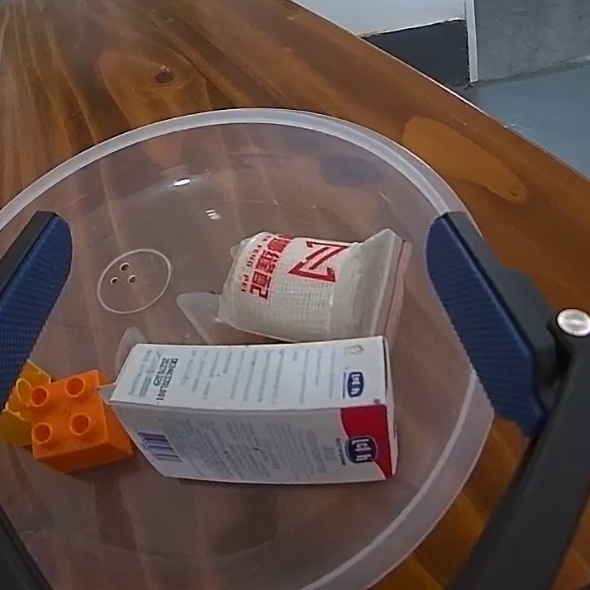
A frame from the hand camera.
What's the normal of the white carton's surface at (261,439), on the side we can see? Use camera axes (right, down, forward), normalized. [-0.08, 0.67, -0.73]
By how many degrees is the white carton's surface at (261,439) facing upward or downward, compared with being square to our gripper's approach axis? 4 degrees downward.
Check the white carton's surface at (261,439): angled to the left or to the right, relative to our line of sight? To the left.
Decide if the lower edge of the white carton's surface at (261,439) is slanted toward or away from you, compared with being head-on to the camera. Away from me.
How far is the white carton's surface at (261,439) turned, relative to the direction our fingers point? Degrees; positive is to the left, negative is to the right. 9
